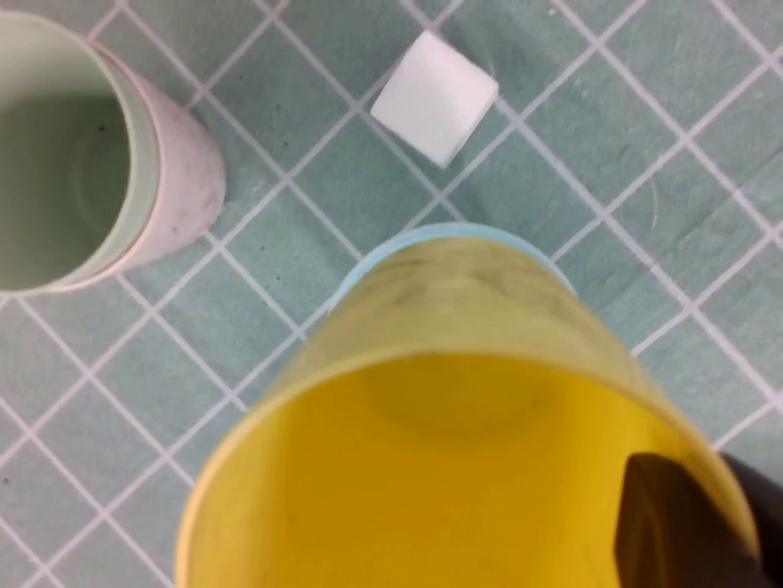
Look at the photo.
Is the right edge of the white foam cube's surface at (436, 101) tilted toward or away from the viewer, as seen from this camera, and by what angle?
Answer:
toward by 3 degrees
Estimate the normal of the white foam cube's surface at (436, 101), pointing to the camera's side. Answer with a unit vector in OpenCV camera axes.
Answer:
x=-0.11, y=0.18, z=-0.98
